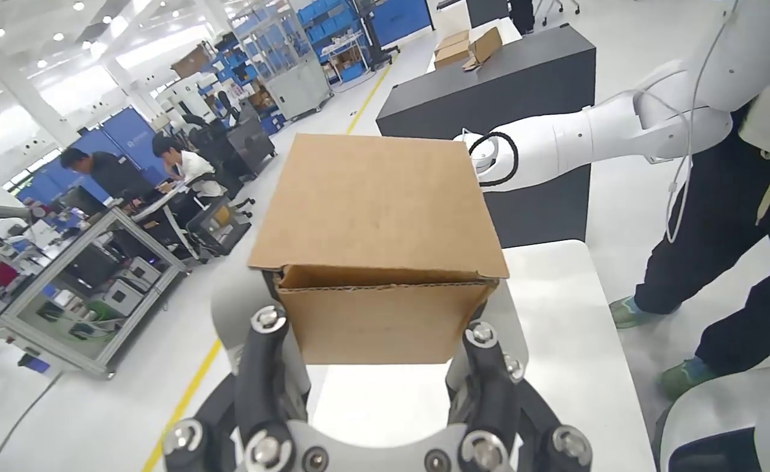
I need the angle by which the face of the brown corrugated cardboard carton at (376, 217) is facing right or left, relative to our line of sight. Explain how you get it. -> Normal (right, down, forward): [0.05, -0.66, -0.75]
Result: 2° right
